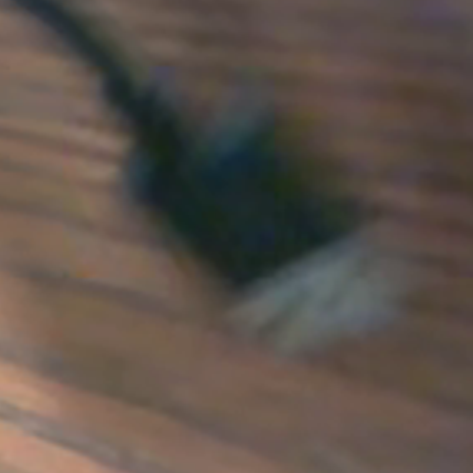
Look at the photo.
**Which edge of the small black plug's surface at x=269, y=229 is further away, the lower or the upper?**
Upper.

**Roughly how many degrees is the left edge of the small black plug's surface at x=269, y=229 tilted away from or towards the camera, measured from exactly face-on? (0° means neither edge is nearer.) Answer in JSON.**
{"direction": "towards", "degrees": 6}

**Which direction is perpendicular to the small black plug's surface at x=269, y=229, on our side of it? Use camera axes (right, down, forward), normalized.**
[0.07, -0.29, -0.95]

